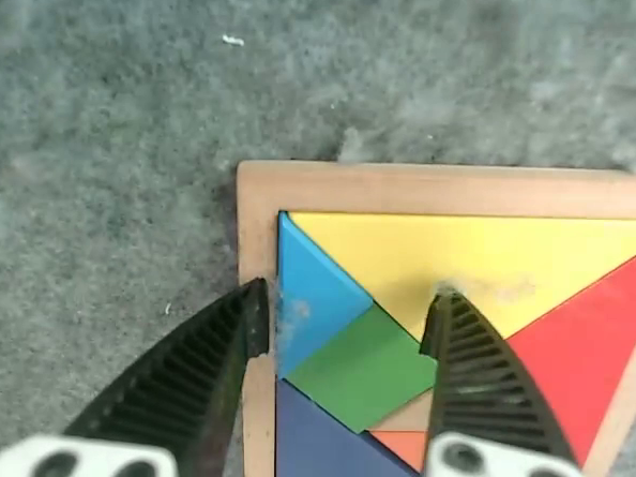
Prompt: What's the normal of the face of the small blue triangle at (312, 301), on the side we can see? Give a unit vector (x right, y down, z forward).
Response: (0.04, 0.48, -0.87)

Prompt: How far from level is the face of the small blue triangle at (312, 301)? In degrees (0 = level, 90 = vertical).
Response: 1 deg

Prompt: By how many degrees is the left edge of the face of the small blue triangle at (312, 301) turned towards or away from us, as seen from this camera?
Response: 2 deg towards us

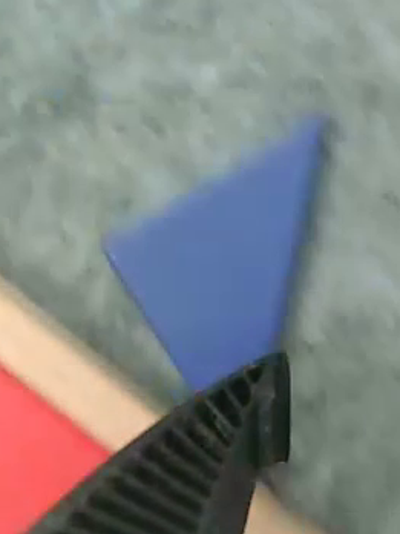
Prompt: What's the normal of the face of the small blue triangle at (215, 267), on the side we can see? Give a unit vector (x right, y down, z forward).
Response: (0.00, 0.00, -1.00)

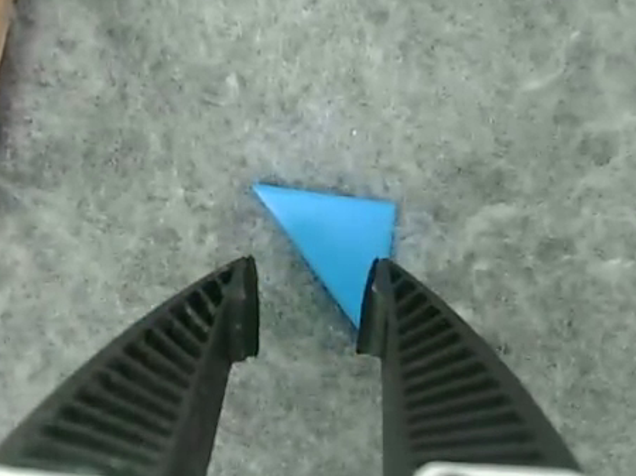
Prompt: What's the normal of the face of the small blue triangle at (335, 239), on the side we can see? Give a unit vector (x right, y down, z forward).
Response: (-0.01, 0.11, -0.99)

